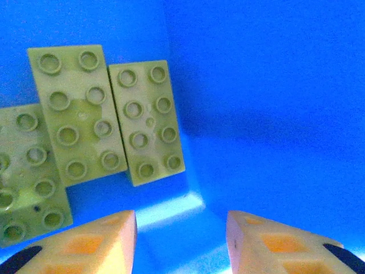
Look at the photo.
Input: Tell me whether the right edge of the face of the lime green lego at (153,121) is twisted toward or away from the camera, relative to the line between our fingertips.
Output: Away.
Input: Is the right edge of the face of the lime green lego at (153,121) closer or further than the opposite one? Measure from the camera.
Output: Further.
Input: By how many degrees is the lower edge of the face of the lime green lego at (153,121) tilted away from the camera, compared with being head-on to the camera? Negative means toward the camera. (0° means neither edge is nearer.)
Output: 1
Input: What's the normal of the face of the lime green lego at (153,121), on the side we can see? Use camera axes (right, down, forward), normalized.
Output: (0.43, 0.07, -0.90)
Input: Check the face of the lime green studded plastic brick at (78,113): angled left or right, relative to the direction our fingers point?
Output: Right.
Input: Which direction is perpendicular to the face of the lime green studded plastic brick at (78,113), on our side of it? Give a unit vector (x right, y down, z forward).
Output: (0.42, 0.07, -0.90)
